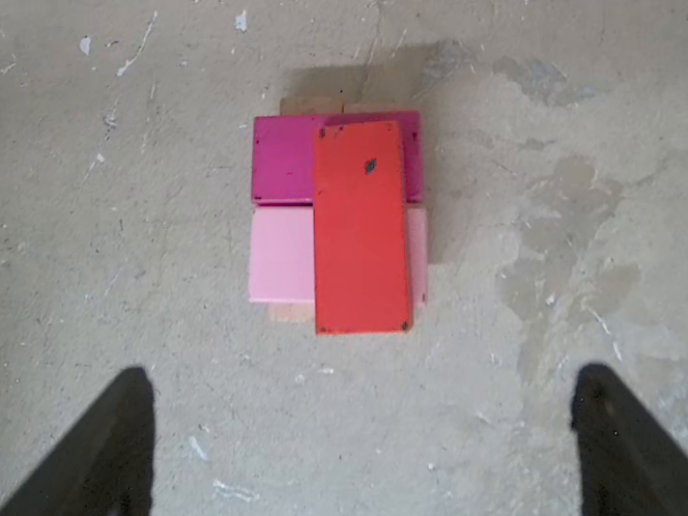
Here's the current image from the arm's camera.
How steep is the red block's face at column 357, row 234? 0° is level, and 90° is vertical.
2°
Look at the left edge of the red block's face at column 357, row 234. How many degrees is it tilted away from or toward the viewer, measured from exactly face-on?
11° away
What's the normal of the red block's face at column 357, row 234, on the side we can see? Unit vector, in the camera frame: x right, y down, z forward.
(-0.20, 0.02, -0.98)
